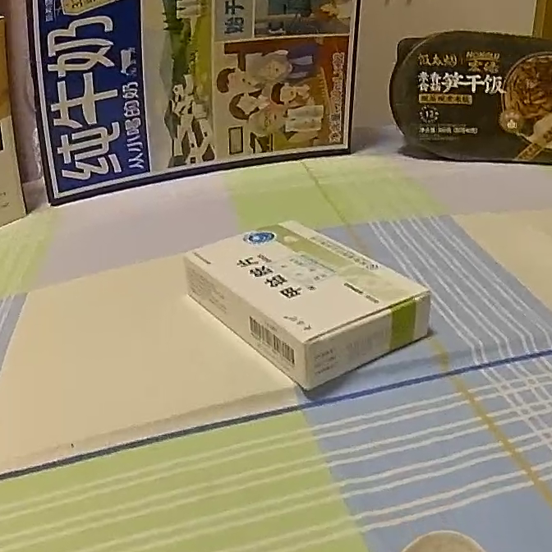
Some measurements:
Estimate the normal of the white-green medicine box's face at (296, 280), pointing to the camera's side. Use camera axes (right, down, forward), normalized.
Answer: [-0.07, -0.89, -0.45]
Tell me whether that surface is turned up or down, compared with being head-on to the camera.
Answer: Up
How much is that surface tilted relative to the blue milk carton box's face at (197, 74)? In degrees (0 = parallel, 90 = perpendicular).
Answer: 90°
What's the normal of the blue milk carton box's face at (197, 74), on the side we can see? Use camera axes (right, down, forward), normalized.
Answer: [0.25, 0.42, -0.87]
